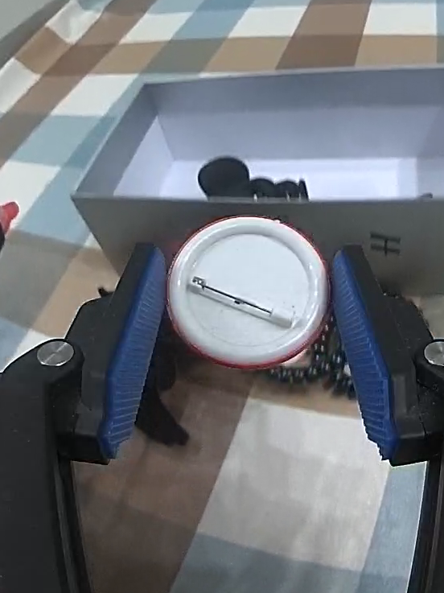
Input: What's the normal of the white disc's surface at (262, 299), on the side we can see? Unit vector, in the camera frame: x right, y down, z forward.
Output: (-0.09, -0.32, -0.94)
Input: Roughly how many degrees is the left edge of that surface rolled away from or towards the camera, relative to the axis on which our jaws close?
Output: Away by 2 deg
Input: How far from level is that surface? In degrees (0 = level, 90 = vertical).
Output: 18 deg
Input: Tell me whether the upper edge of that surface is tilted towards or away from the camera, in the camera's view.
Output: Away
